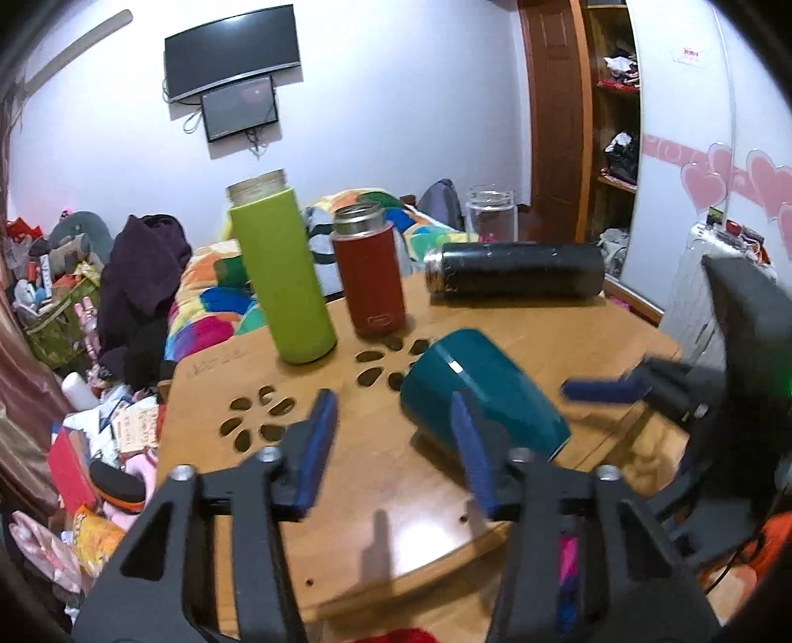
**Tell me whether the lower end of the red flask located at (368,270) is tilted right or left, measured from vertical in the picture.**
Right.

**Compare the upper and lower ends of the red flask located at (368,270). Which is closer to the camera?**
The upper end.

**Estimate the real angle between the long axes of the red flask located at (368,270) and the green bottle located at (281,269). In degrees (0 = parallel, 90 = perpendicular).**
3°.

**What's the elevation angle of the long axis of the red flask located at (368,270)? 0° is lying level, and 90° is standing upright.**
87°.

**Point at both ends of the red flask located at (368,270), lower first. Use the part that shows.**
(381,336) and (355,204)

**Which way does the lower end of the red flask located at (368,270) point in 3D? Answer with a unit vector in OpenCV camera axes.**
(0.15, 0.86, 0.49)

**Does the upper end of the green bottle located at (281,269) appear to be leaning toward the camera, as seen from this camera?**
Yes.

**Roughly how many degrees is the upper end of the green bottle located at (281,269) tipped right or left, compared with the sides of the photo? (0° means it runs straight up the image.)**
Left by 16°.

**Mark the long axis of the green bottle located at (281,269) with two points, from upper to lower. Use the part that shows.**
(257,176) and (311,361)

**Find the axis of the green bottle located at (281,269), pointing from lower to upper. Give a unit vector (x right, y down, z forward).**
(-0.12, -0.84, -0.53)

